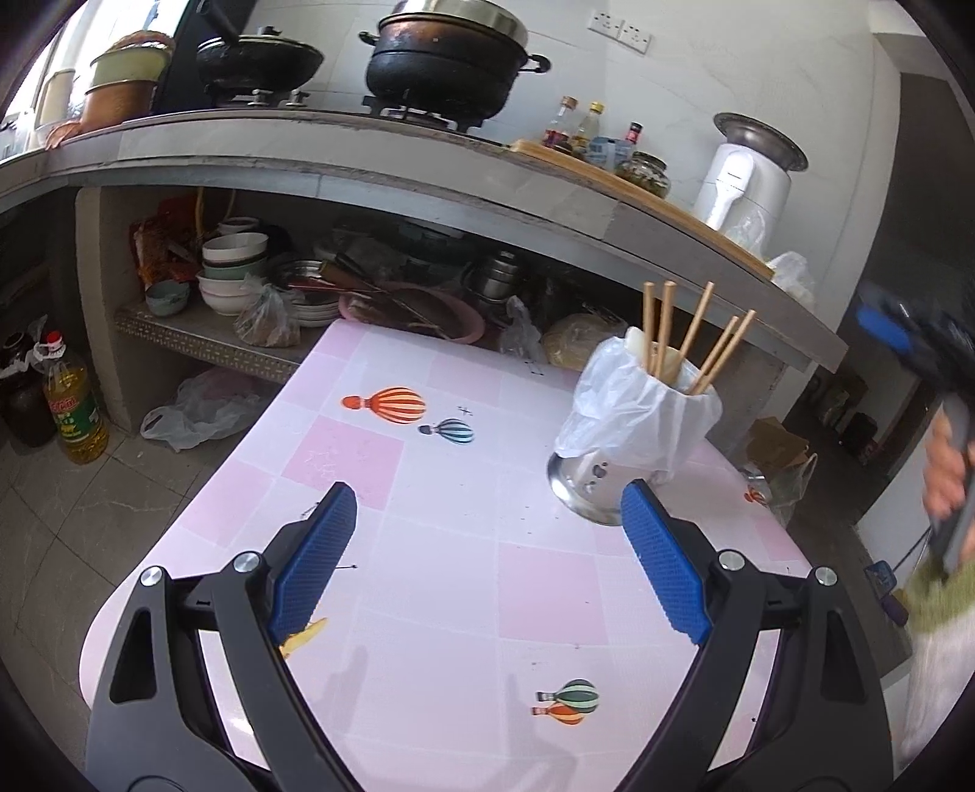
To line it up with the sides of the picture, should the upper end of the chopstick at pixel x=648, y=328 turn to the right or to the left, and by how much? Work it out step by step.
Ends: upper x=648, y=282; lower x=647, y=374
Result: 0°
